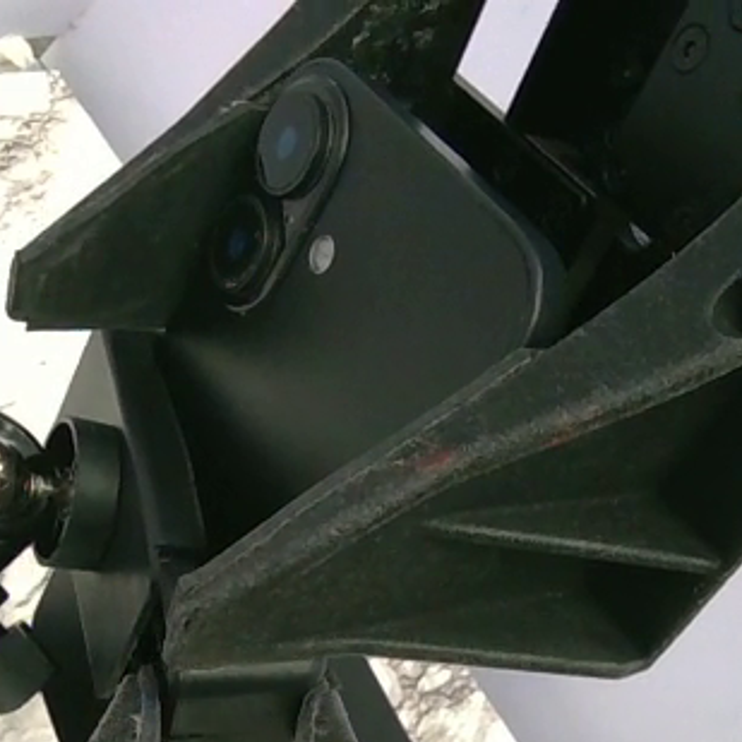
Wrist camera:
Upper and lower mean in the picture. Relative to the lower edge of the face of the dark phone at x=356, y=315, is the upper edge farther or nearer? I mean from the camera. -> farther
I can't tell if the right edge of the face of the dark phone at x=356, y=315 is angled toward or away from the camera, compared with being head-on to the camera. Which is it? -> toward the camera
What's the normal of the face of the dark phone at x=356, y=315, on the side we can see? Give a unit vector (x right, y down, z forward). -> (-0.64, -0.19, -0.74)
